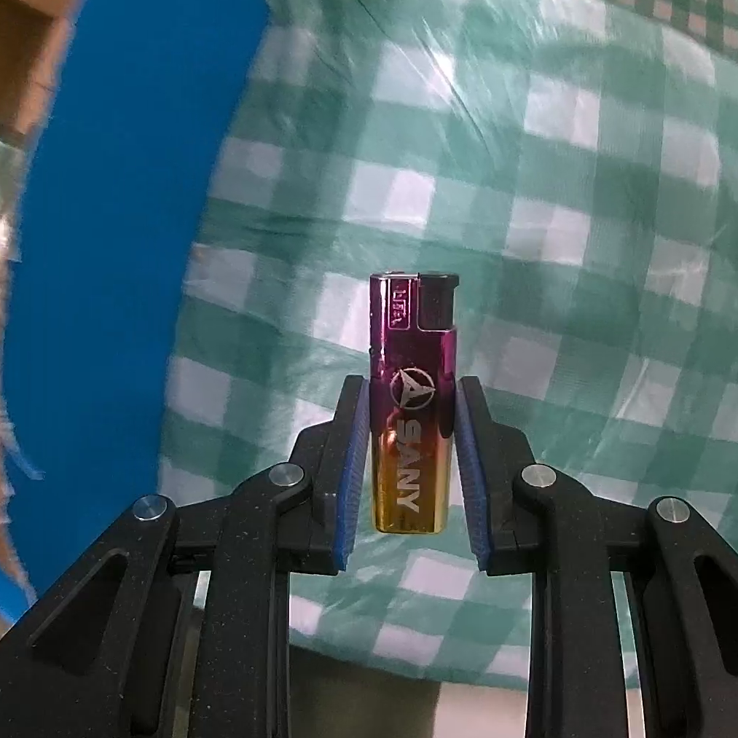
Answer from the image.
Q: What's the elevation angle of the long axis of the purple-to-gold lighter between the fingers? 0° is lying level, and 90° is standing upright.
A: 5 degrees
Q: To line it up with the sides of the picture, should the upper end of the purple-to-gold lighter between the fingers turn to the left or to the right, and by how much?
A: turn it 2 degrees left
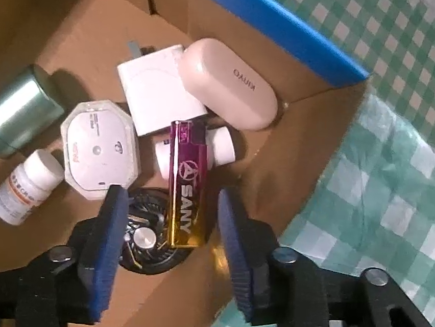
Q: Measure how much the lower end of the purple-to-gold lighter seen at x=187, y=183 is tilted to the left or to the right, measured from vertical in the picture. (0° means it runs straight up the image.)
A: 3 degrees left
